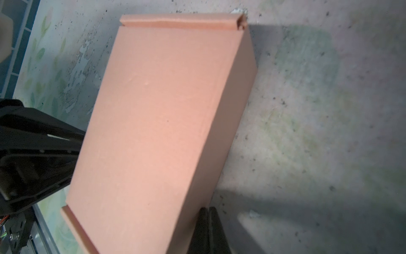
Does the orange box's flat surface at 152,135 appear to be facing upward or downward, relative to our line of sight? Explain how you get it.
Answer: Normal (right, down, forward): x=-0.46, y=-0.17, z=-0.87
Result: up
